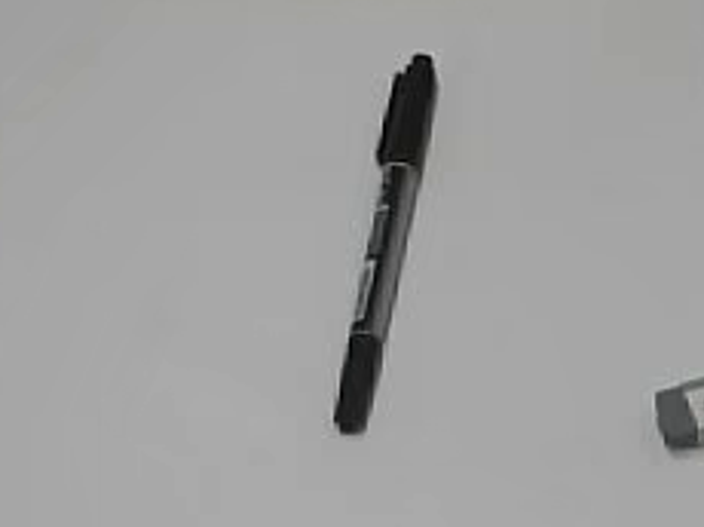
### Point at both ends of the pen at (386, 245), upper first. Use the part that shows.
(421, 55) and (350, 434)

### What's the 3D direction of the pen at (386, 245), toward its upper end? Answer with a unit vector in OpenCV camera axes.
x=0.16, y=-0.78, z=0.61

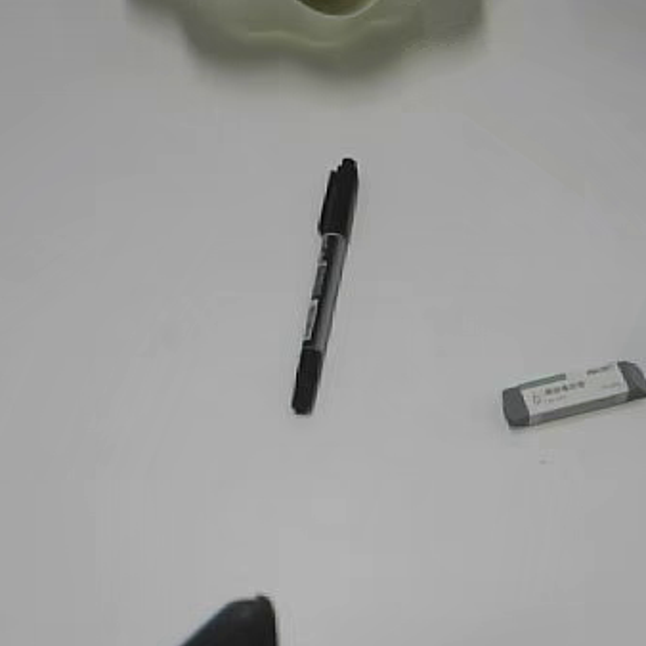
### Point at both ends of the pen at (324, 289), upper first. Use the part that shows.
(349, 159) and (300, 414)

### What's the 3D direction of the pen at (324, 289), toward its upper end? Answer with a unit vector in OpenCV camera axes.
x=0.16, y=-0.80, z=0.57

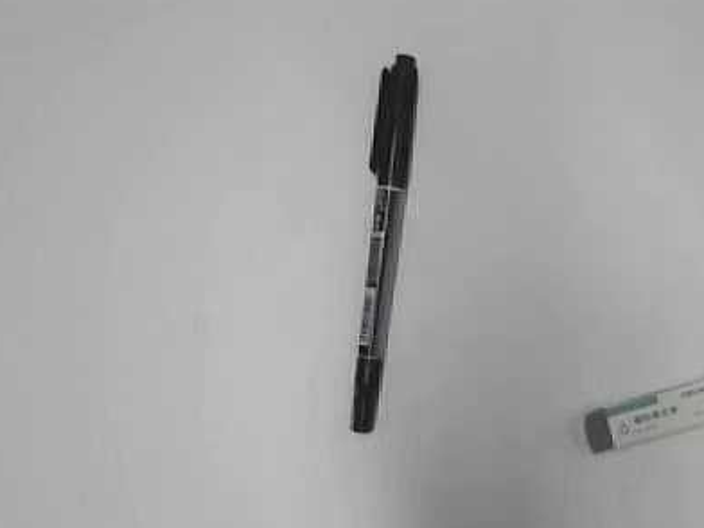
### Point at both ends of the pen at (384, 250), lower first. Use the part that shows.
(364, 432) and (404, 55)

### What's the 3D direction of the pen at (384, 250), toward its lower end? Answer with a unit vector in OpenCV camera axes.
x=-0.12, y=0.99, z=-0.08

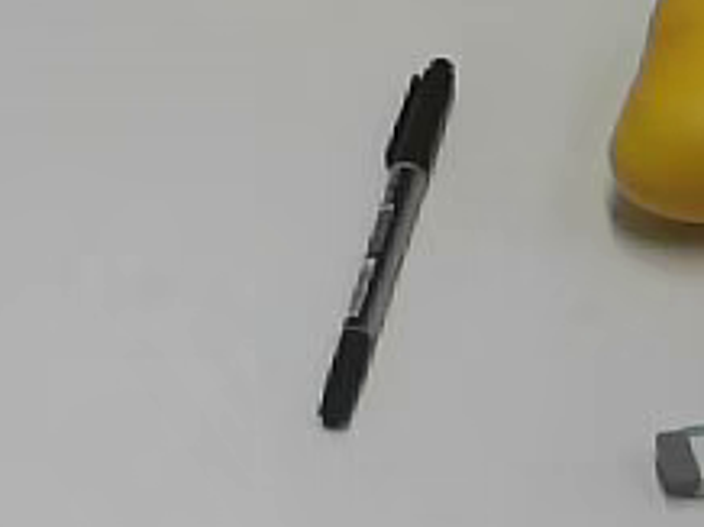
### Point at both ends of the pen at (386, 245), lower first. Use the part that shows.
(331, 429) and (442, 59)

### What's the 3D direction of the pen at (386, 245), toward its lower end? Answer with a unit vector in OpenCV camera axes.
x=-0.23, y=0.73, z=-0.65

